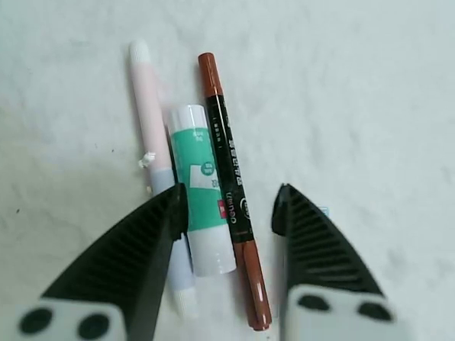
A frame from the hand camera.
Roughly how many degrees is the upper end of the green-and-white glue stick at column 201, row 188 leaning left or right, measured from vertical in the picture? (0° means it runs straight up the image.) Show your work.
Ends: upper column 185, row 105; lower column 217, row 274
Result: Left by 11°
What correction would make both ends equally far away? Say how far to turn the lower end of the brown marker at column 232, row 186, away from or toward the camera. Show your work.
Ends: lower column 262, row 330; upper column 204, row 52
Axis, upper to lower (right, down, forward): [0.20, 0.97, -0.13]
Result: Turn it away from the camera by 6°
